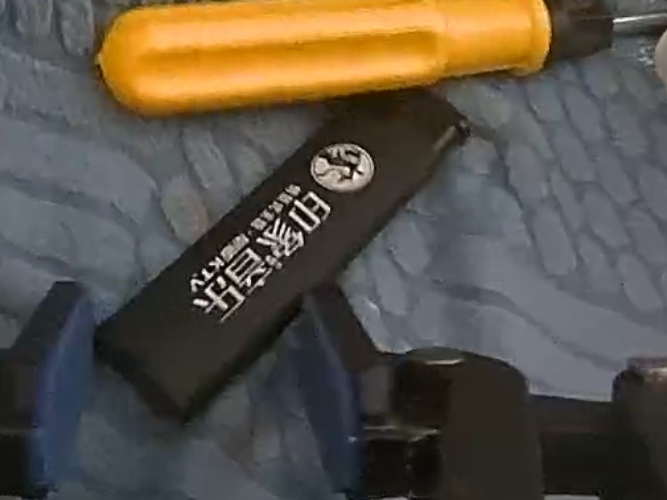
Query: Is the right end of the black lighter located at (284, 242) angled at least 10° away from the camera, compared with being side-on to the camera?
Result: Yes.
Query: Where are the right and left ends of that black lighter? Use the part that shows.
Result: (435, 88) and (129, 392)
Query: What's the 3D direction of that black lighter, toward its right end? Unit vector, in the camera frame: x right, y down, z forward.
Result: x=0.61, y=-0.64, z=0.47
